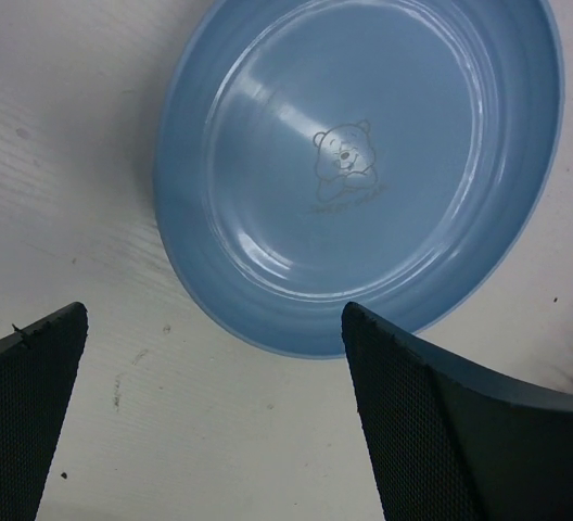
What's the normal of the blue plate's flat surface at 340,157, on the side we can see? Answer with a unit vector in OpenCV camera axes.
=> (0.34, 0.38, -0.86)
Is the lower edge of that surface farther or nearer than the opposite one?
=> farther
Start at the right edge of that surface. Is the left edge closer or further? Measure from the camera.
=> closer
